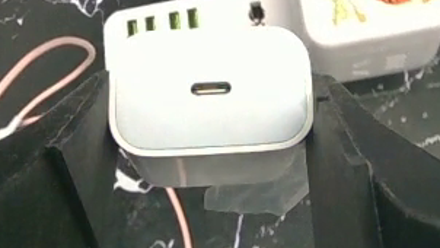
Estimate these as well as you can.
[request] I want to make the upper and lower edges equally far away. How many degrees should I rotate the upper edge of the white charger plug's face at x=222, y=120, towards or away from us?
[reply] turn it towards us by 13 degrees
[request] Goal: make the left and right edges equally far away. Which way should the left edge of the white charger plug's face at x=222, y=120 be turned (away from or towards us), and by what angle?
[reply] turn it away from us by 1 degree
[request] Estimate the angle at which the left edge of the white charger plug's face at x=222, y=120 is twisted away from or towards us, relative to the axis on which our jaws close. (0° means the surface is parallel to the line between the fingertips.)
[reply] towards by 2 degrees
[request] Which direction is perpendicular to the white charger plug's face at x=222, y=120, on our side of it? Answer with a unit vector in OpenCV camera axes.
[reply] (0.01, -0.21, -0.98)
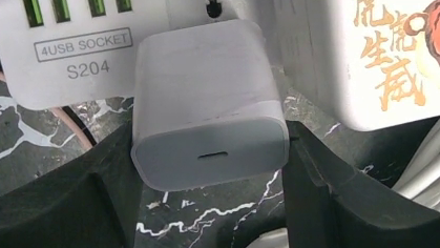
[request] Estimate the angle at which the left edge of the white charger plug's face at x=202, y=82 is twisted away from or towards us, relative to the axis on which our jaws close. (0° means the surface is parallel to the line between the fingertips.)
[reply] away by 6 degrees
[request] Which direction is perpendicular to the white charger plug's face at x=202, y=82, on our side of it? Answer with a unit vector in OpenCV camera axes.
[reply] (-0.13, -0.63, -0.77)
